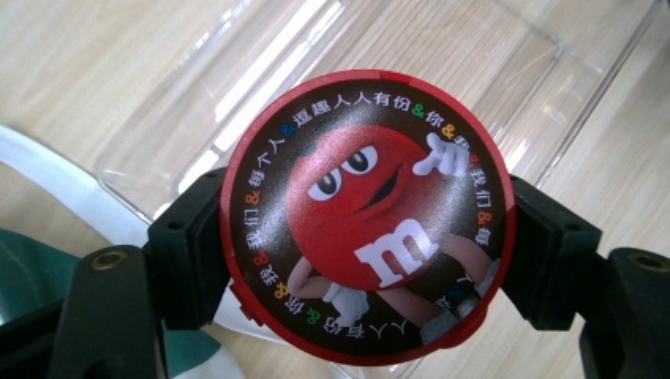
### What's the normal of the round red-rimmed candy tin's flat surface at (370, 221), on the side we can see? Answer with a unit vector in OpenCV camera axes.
x=0.01, y=-0.02, z=-1.00

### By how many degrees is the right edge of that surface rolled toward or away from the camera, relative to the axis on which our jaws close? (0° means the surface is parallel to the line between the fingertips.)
0°

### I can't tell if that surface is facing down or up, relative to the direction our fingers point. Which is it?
up

